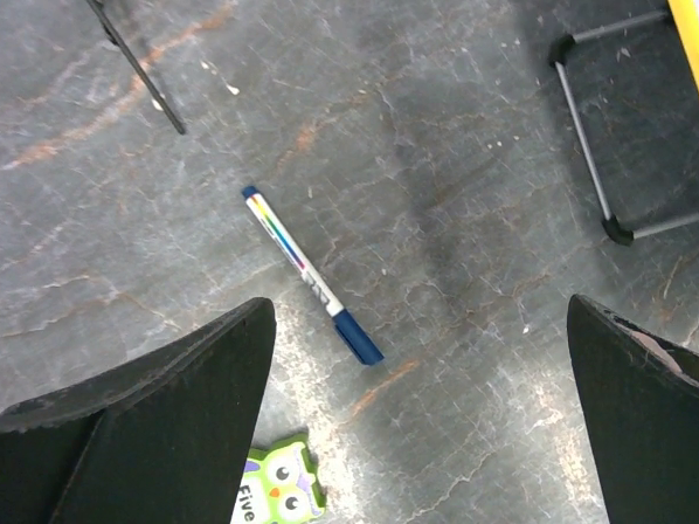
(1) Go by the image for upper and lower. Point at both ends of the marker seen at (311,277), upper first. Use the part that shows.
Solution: (245,188) and (375,364)
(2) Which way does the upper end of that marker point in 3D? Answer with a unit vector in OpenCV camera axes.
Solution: x=-0.59, y=-0.81, z=0.02
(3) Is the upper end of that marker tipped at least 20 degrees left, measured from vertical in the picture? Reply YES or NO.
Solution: YES
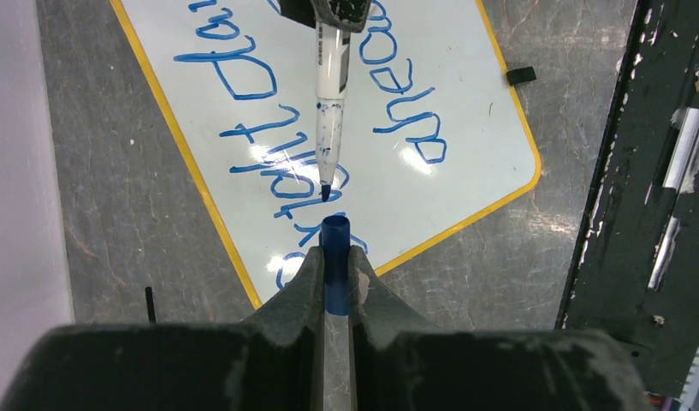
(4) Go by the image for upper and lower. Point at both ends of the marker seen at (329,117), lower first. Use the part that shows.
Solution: (324,201) and (335,23)
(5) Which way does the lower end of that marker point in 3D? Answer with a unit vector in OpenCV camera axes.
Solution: x=-0.08, y=0.88, z=0.47
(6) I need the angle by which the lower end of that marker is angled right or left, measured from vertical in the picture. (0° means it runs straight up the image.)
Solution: 3 degrees left
